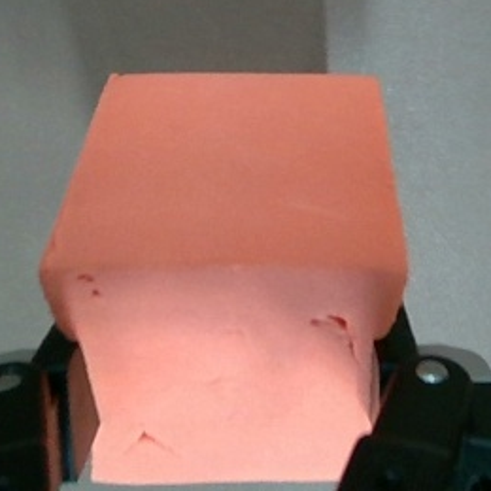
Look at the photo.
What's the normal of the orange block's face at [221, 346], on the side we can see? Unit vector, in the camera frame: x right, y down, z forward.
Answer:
x=-0.04, y=0.66, z=-0.75
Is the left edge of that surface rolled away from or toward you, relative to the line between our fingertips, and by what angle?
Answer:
0 degrees
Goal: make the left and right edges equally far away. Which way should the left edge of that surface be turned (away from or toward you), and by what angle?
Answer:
Turn it 5 degrees toward me
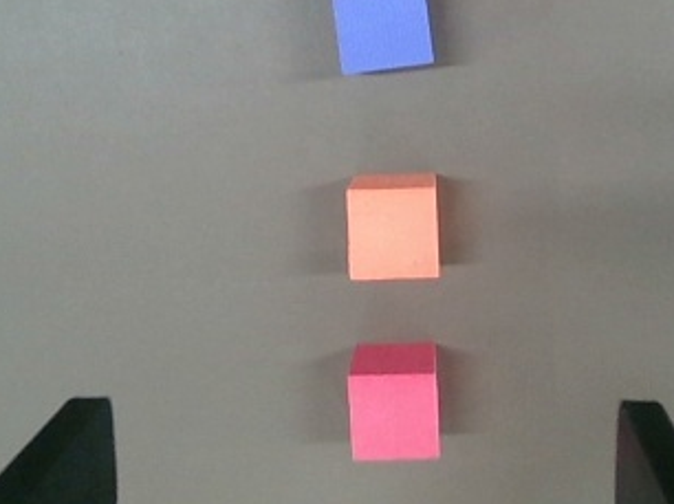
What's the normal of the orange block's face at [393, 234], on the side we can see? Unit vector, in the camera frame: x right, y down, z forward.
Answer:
x=-0.07, y=0.21, z=-0.98
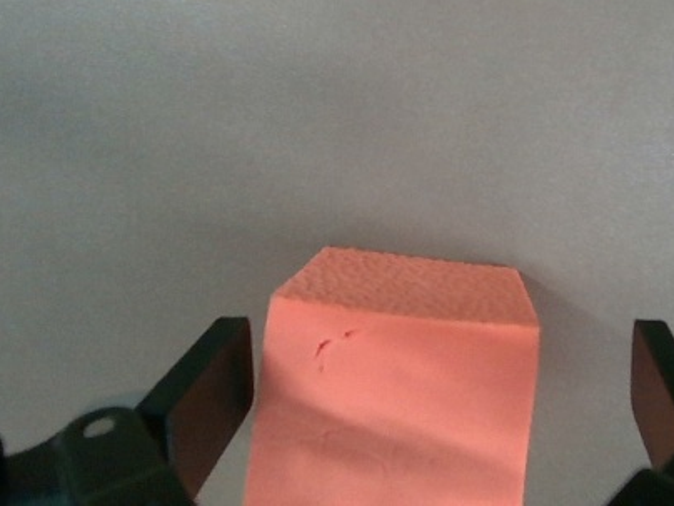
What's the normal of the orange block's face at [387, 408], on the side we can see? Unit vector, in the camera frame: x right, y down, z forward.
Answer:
x=-0.19, y=0.14, z=-0.97
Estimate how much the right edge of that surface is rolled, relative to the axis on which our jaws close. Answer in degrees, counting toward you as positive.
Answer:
-2
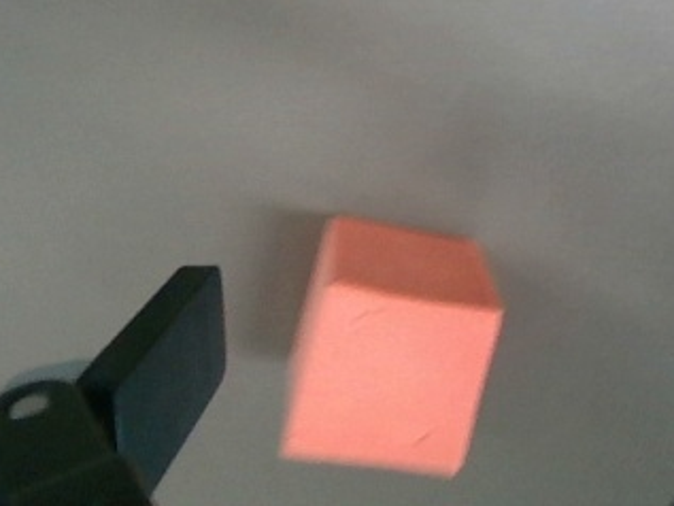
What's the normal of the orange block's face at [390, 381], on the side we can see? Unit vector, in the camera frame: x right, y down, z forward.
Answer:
x=-0.01, y=0.36, z=-0.93
